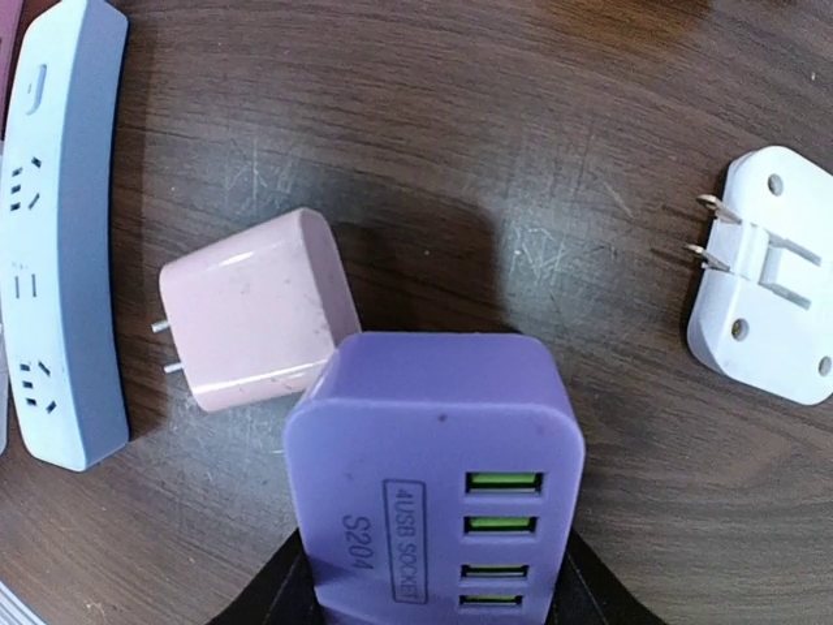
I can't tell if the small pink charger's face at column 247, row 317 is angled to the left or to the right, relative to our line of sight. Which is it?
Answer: to the left
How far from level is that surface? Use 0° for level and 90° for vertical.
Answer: 1°
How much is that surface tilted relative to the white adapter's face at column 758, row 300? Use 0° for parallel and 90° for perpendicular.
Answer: 2°
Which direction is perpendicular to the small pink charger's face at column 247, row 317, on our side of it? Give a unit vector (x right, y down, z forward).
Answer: (-0.15, 0.12, -0.98)
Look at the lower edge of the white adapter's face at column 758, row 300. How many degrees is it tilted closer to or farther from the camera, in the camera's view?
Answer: farther from the camera by 5°
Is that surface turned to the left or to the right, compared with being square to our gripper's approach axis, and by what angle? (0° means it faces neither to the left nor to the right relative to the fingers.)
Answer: to the left by 10°
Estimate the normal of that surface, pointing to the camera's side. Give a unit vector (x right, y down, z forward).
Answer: (-0.19, 0.09, -0.98)
